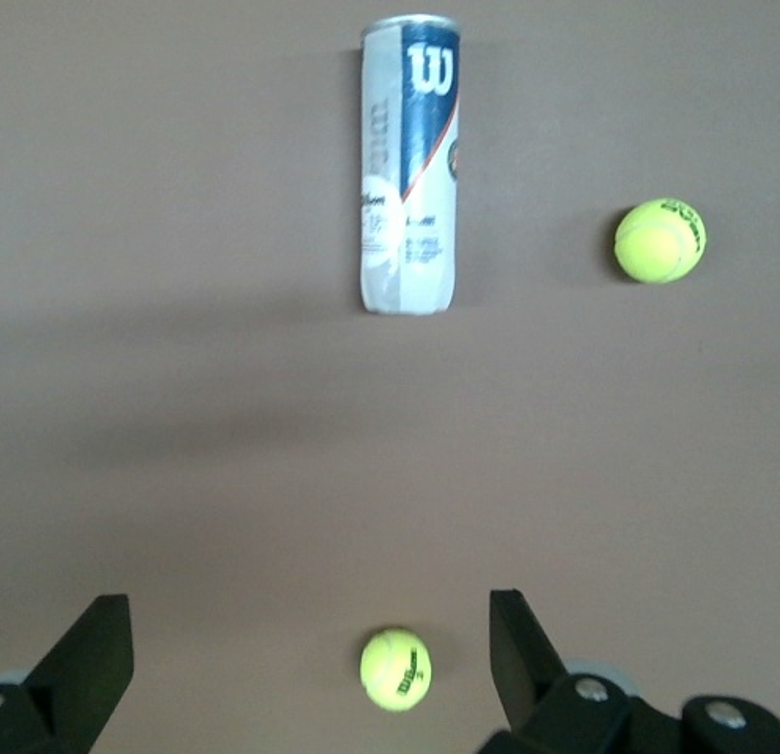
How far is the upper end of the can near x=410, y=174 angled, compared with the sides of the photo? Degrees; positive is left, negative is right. -1
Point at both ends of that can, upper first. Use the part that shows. x=414, y=15 and x=406, y=314
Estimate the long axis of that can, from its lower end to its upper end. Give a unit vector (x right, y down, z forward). (0.02, -0.98, -0.17)
